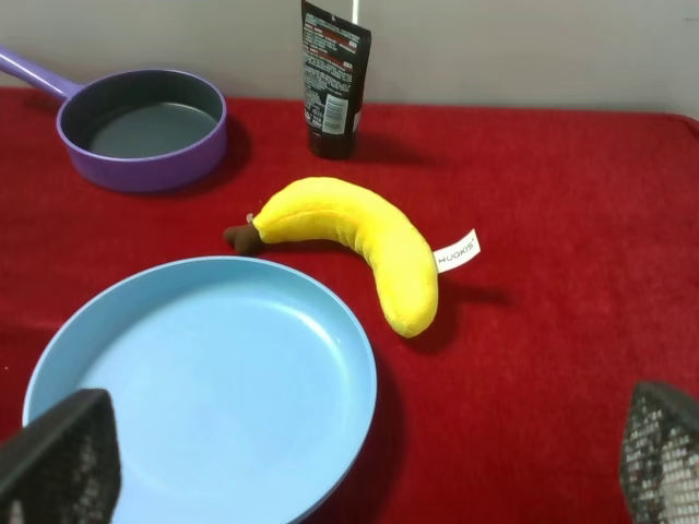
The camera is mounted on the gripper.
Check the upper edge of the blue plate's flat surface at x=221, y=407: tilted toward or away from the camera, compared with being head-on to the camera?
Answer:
away
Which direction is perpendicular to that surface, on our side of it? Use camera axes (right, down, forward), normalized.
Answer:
(0.03, -0.68, -0.74)
